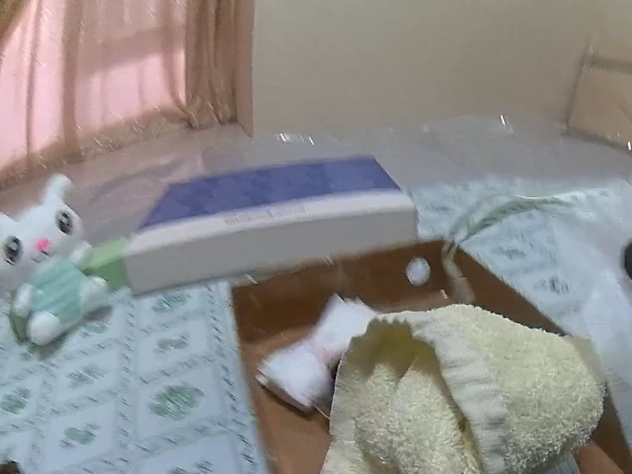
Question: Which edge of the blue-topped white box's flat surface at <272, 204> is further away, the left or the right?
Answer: left

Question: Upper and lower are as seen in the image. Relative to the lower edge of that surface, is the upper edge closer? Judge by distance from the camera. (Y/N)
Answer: N

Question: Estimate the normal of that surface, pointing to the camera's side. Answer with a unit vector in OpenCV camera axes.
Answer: (-0.08, -0.91, -0.41)

